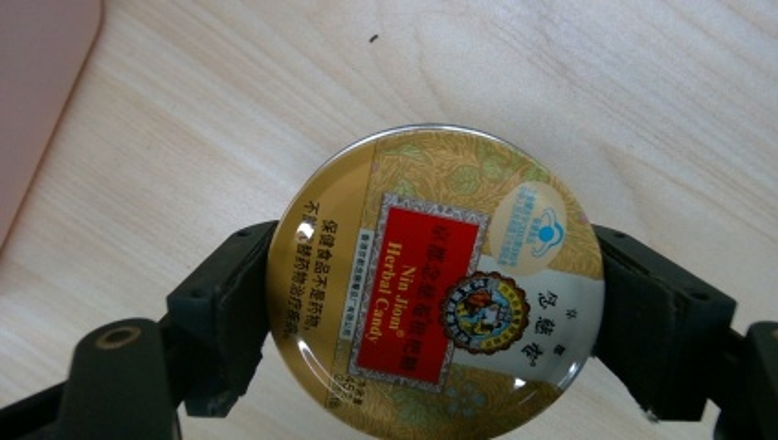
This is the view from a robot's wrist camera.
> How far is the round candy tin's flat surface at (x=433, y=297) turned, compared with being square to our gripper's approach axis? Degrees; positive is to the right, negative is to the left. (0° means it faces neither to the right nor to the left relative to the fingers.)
-2
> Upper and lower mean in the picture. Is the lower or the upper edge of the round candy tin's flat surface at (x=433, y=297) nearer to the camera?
upper
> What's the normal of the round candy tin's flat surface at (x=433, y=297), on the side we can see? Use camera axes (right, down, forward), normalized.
(-0.03, 0.17, -0.98)
